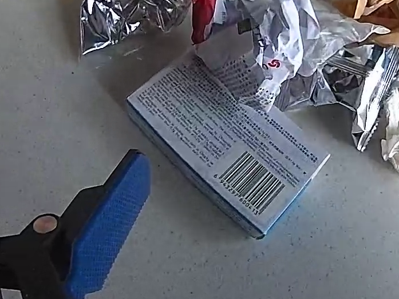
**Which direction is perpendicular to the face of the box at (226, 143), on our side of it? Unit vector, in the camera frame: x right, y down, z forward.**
(0.12, -0.34, -0.93)

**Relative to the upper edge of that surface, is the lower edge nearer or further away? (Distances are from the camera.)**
Nearer

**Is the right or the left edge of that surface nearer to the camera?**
The left edge

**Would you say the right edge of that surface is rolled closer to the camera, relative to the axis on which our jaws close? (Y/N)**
N

